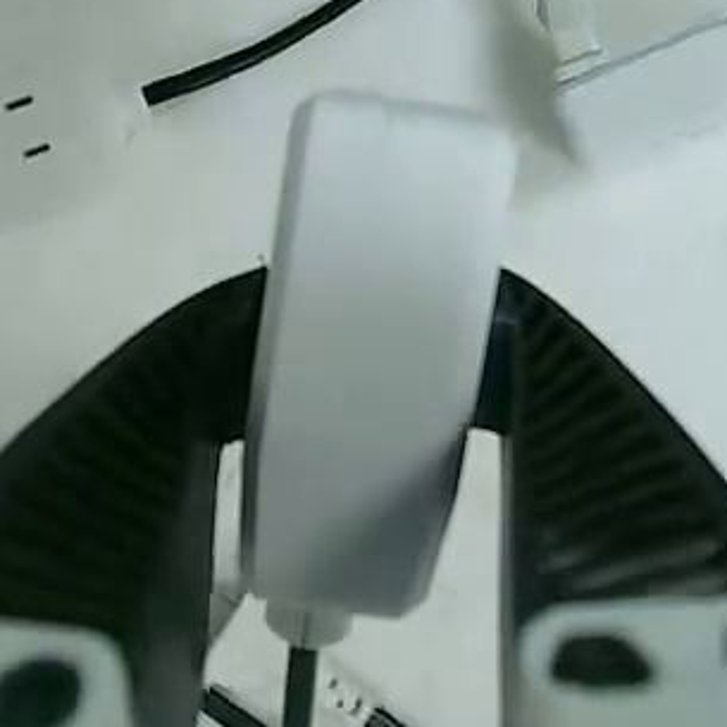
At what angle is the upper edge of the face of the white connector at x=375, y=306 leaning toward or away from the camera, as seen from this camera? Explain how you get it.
Normal (right, down, forward): [-0.03, 0.24, -0.97]
Result: Toward by 11°
